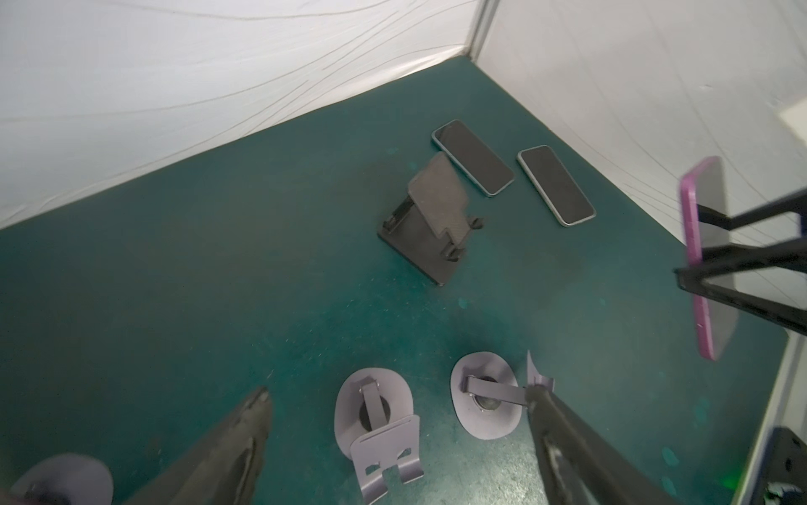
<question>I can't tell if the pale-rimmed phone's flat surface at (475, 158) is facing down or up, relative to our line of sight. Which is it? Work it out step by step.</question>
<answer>Normal (right, down, forward): x=0.16, y=-0.41, z=-0.90
Result: up</answer>
